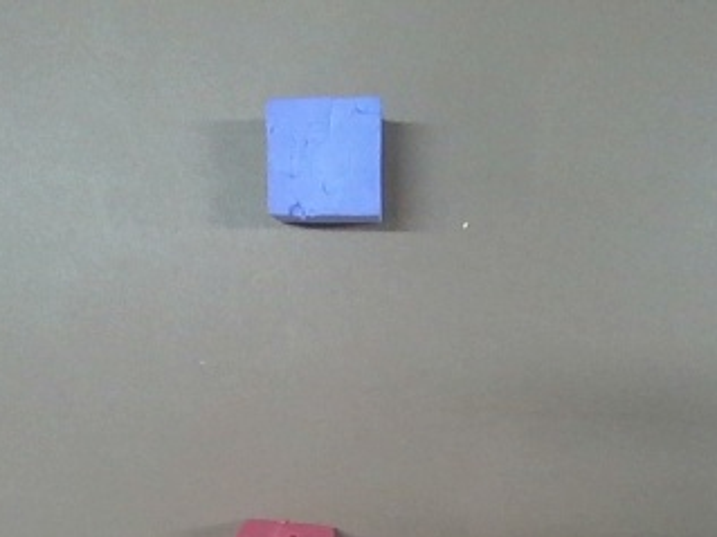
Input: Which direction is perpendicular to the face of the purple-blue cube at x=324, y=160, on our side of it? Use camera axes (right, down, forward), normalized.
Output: [-0.03, -0.07, -1.00]
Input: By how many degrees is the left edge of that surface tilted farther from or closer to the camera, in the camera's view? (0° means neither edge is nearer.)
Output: farther from the camera by 4 deg
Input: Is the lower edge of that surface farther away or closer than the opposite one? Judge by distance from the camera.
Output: closer
